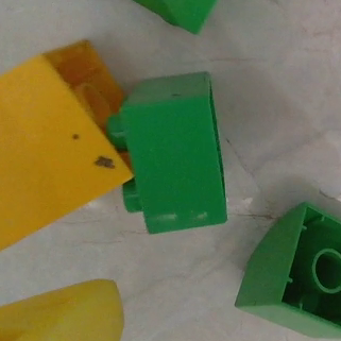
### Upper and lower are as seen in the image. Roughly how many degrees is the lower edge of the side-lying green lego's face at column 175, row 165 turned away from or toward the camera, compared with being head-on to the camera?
Away from the camera by 21 degrees.

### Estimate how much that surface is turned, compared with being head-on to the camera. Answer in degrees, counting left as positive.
5

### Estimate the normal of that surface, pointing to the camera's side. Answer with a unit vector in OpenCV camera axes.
(-0.09, 0.38, -0.92)

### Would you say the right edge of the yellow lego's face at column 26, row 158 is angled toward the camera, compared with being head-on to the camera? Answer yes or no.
Yes.

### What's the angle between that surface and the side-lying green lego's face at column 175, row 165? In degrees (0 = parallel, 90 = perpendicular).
1 degree.

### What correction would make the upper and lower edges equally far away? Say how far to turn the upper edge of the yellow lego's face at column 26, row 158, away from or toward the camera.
Turn it away from the camera by 23 degrees.

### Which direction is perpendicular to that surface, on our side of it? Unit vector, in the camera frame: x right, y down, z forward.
(-0.08, 0.40, -0.91)

